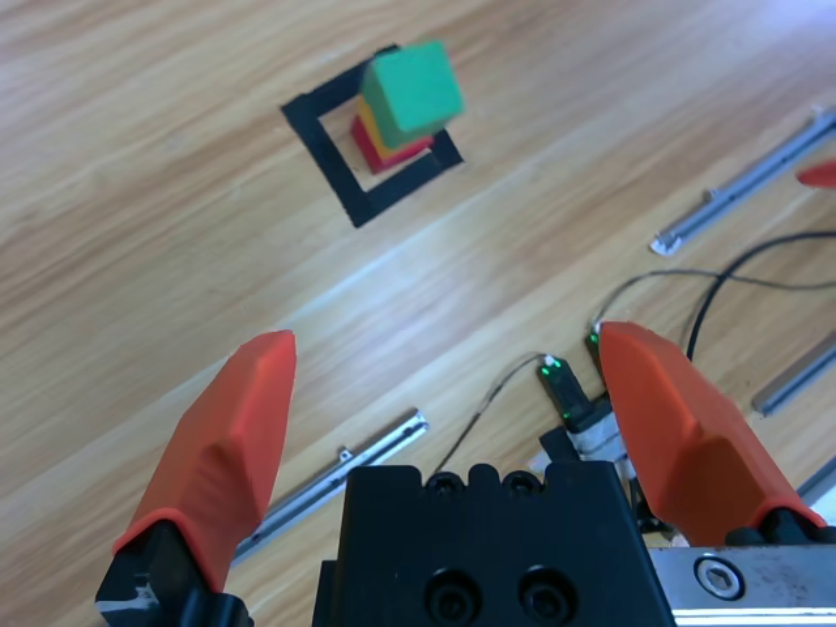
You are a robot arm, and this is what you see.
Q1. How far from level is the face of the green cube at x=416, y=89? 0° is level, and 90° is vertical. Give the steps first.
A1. Normal (right, down, forward): [0.25, 0.11, -0.96]
Up: [0.24, 0.05, -0.97]
Result: 3°.

